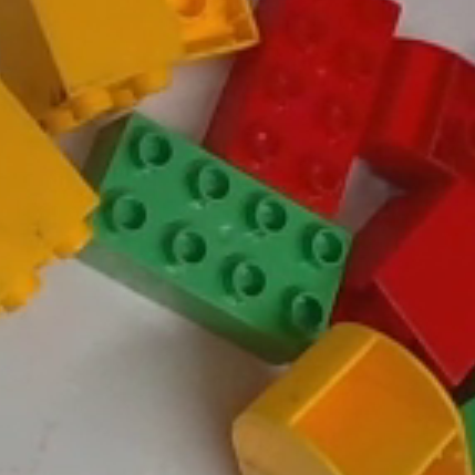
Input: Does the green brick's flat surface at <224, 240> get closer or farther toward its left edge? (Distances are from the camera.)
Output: Closer.
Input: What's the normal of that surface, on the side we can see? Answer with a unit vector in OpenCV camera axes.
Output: [0.46, -0.12, -0.88]
